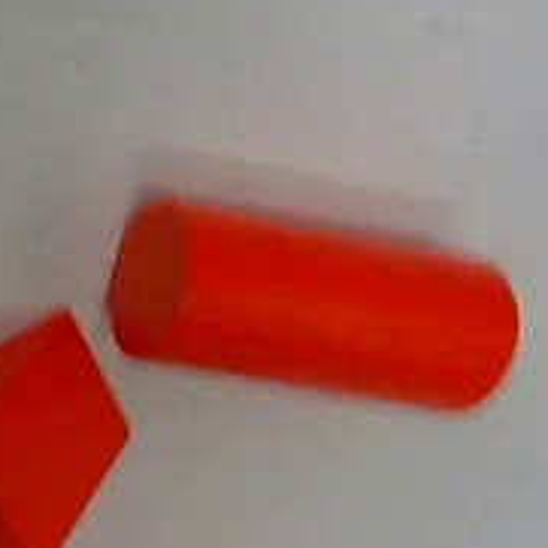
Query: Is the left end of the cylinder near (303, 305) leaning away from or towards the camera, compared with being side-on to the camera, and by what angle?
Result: towards by 30 degrees
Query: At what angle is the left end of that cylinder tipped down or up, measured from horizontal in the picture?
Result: up by 11 degrees
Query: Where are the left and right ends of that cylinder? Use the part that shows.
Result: (115, 267) and (516, 348)
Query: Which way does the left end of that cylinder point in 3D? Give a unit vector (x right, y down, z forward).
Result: (-0.86, -0.19, -0.47)
